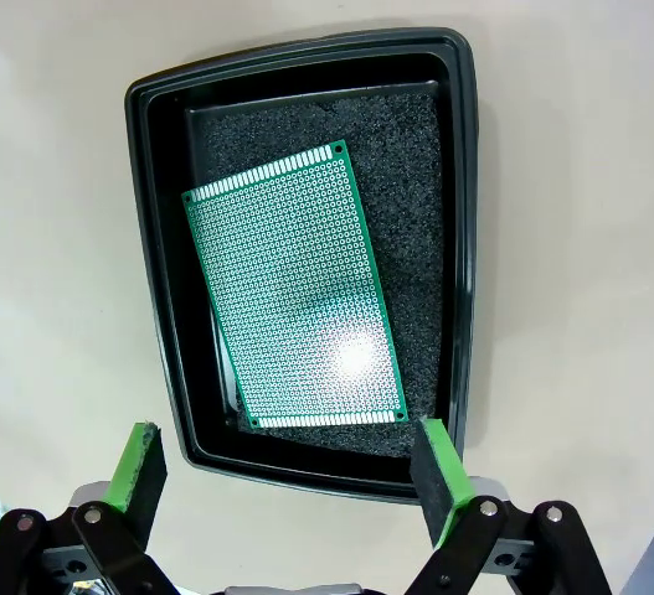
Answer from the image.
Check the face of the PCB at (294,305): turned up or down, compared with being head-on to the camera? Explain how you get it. Normal (right, down, forward): (-0.28, 0.27, -0.92)
Result: down
